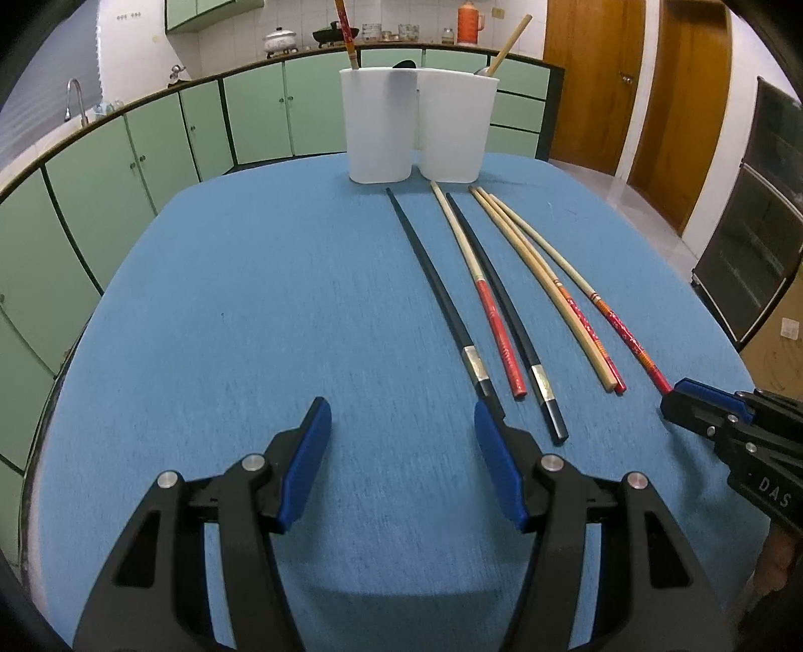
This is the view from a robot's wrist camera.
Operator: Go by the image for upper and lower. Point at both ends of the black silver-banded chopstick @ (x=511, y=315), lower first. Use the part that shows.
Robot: (x=563, y=443) and (x=446, y=193)
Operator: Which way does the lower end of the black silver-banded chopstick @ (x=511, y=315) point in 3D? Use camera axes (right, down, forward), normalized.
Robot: [0.11, 0.74, -0.67]
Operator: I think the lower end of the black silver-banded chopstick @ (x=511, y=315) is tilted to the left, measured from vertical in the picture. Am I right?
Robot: no
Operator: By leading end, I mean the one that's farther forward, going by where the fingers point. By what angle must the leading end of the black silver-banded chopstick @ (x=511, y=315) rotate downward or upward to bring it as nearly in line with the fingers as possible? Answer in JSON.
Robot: {"turn": "down", "degrees": 33}
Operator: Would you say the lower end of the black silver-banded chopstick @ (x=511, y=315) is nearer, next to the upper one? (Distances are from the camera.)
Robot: yes
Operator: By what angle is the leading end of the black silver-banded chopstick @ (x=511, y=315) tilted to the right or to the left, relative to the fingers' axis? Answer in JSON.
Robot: {"direction": "left", "degrees": 8}
